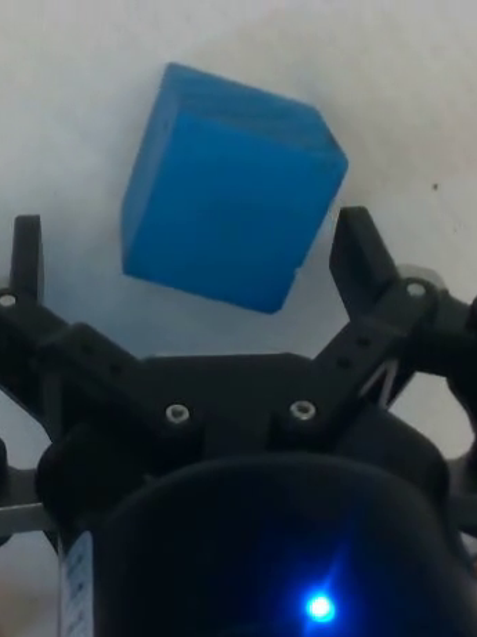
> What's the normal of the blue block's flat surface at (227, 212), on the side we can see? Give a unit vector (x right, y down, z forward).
x=0.04, y=0.59, z=-0.81
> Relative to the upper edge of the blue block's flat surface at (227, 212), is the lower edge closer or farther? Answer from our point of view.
Farther
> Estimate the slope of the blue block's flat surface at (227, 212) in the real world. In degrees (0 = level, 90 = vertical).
6 deg
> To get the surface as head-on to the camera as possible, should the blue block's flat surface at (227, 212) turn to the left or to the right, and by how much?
Turn it 2 deg to the left
